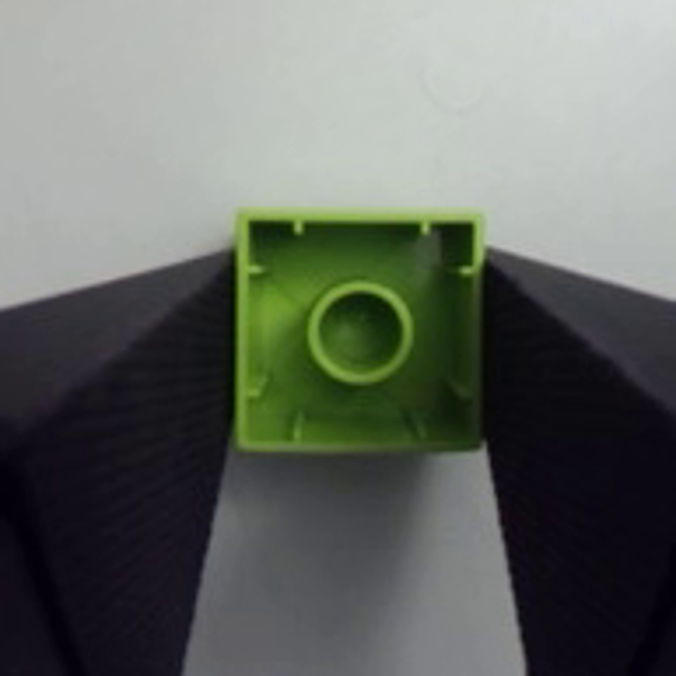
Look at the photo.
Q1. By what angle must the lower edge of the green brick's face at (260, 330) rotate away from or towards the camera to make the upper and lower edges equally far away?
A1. Turn it 9° towards the camera.

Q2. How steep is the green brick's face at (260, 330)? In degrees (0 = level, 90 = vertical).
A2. 2°.

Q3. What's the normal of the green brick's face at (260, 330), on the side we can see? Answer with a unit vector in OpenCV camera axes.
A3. x=0.01, y=0.16, z=-0.99

